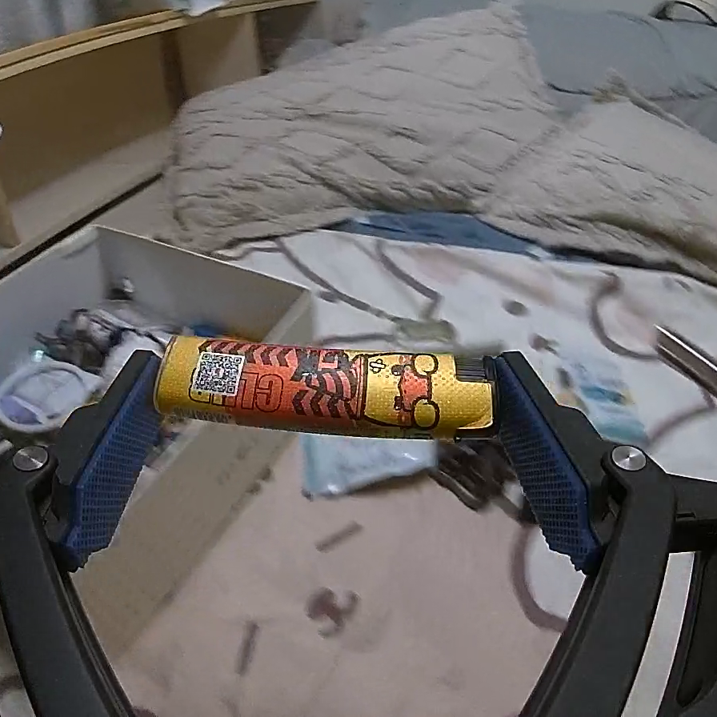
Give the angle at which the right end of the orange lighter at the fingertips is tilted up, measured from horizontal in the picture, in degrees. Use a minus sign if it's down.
-6
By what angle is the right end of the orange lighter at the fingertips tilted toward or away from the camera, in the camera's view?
5° toward the camera
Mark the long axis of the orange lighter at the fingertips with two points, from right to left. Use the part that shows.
(499,404) and (155,367)
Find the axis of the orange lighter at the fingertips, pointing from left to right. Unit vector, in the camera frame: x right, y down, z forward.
(1.00, 0.10, -0.02)
